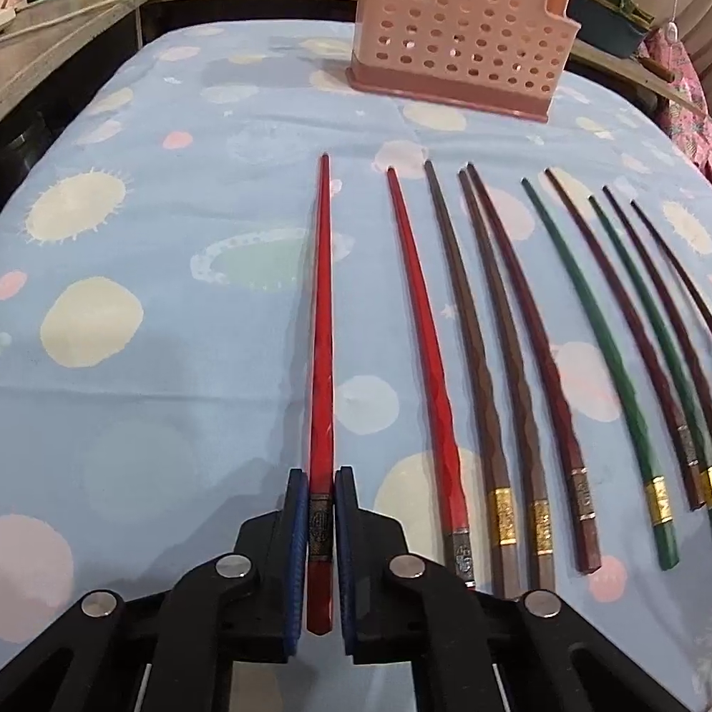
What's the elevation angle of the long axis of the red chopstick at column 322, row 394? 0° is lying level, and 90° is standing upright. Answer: 6 degrees.
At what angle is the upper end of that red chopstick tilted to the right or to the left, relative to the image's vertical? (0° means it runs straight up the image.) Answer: 0 degrees.
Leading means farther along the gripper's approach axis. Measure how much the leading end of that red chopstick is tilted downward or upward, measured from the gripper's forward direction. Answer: 37 degrees up.
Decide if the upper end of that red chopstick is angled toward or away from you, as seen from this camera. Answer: Away.
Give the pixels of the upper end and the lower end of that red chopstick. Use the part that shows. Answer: column 323, row 153 and column 320, row 634
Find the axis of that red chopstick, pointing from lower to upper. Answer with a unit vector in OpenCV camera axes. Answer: x=-0.04, y=-0.78, z=0.62
